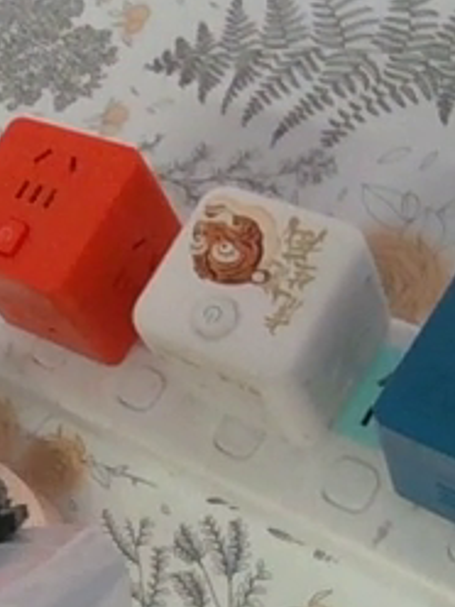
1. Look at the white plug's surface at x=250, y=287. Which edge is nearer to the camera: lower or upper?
lower
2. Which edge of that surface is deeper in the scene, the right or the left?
left
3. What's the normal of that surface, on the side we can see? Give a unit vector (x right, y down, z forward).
x=-0.27, y=-0.44, z=-0.85
